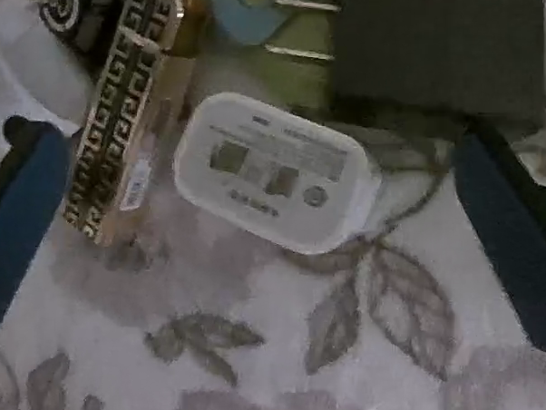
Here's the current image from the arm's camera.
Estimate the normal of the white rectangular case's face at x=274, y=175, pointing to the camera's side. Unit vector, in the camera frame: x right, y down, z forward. x=-0.26, y=0.06, z=-0.96
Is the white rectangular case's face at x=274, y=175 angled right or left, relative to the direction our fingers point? Left.
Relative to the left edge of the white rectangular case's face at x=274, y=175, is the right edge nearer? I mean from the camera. Yes.
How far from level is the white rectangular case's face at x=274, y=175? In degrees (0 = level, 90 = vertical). 2°.
